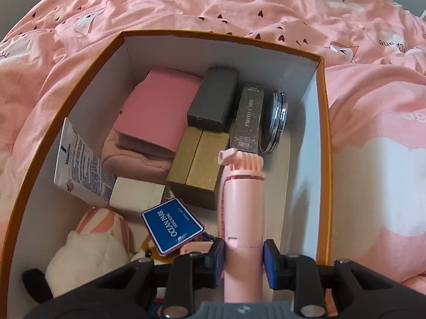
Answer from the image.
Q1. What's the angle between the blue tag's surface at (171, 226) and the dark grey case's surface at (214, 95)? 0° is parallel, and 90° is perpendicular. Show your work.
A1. Normal (right, down, forward): [-0.10, -0.77, -0.62]
Other normal: [-0.06, -0.42, -0.90]
Result: 26°

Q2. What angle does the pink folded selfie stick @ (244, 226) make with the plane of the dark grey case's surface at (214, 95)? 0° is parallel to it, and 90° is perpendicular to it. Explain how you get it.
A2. Ends: upper (244, 149); lower (243, 302)
Axis, lower to upper (right, down, forward): [0.03, -0.97, 0.24]
Other normal: [-0.06, -0.42, -0.90]
Result: 11°

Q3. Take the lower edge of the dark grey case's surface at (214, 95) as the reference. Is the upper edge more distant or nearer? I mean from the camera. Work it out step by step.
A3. Normal (right, down, forward): [-0.06, -0.42, -0.90]
Result: more distant

